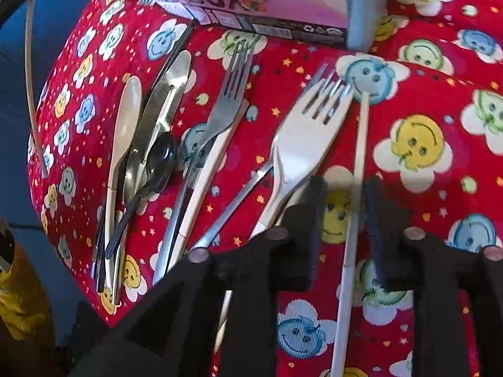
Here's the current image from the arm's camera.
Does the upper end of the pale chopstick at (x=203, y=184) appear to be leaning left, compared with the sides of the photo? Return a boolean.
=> False
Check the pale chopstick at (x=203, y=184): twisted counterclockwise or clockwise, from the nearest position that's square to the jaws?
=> Clockwise.
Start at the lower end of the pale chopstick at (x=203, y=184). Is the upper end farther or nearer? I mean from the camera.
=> Nearer.
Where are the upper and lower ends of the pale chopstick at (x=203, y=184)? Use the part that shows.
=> (x=245, y=100) and (x=170, y=272)
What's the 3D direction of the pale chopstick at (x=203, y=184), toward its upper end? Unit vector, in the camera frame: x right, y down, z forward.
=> (0.43, -0.89, -0.15)
